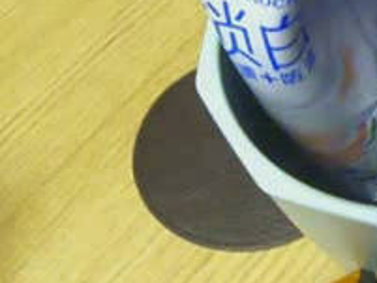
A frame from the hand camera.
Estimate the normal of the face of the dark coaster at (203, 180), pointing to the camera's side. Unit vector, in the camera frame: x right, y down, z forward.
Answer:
x=-0.35, y=-0.43, z=-0.83
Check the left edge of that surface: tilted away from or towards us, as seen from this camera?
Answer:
away
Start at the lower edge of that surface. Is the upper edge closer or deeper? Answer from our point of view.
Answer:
deeper
